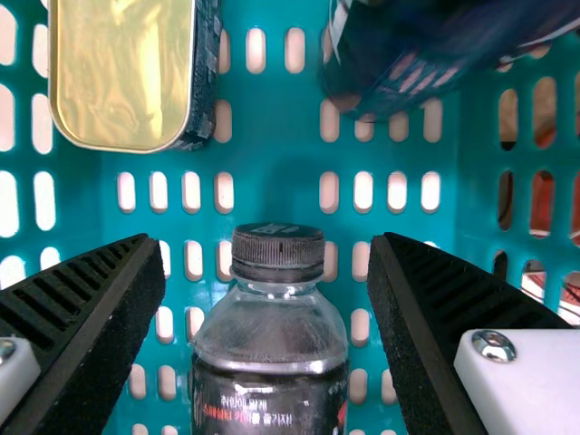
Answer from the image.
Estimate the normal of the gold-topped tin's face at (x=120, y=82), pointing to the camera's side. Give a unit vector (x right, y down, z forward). (-0.01, 0.10, -0.99)
